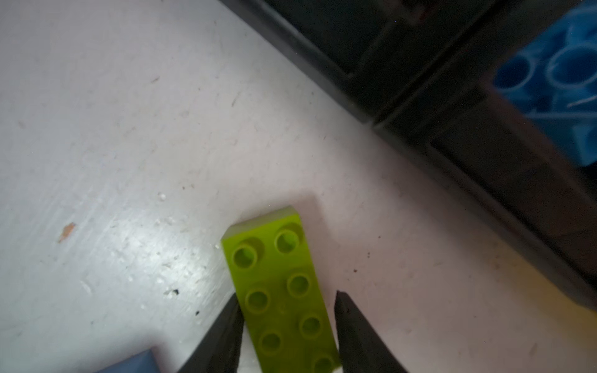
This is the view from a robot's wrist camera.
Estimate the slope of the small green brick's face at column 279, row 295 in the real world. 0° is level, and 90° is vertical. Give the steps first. Normal (right, down, forward): (0.13, 0.04, -0.99)
Up: (0.16, 0.06, -0.99)
Result: 2°
